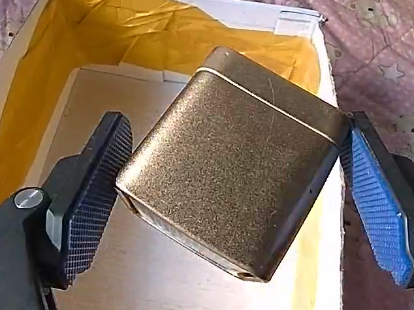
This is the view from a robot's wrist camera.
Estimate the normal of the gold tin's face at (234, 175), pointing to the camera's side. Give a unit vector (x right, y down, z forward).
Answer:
x=0.06, y=-0.26, z=-0.96
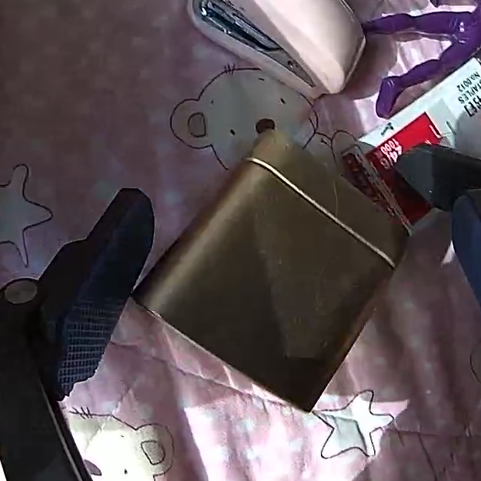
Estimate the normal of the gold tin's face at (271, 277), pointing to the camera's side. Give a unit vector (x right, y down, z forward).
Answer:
x=0.18, y=0.04, z=-0.98
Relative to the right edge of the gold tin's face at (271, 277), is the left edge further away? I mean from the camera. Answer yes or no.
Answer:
no
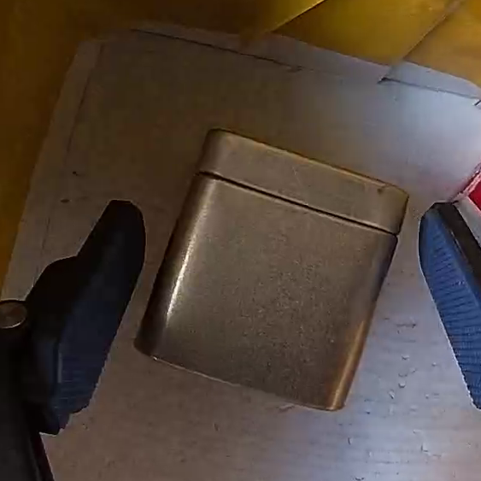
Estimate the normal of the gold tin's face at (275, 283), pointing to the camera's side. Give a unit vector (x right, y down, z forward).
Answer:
x=0.02, y=0.02, z=-1.00
